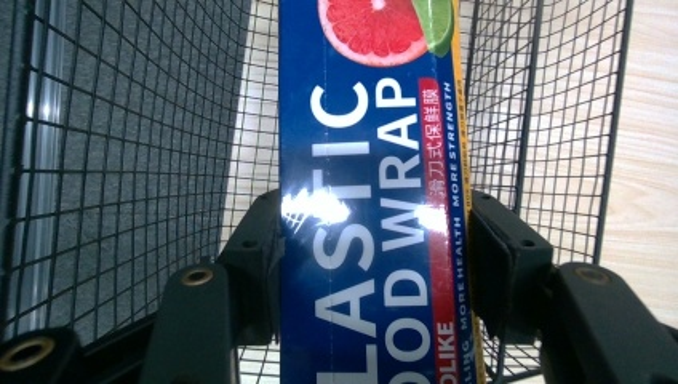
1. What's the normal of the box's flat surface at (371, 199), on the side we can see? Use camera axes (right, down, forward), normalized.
(-0.05, -0.15, -0.99)
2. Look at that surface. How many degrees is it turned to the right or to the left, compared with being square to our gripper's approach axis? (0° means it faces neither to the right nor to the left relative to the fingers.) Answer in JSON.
{"direction": "left", "degrees": 3}
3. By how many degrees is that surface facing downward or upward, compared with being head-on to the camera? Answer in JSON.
{"direction": "up", "degrees": 7}
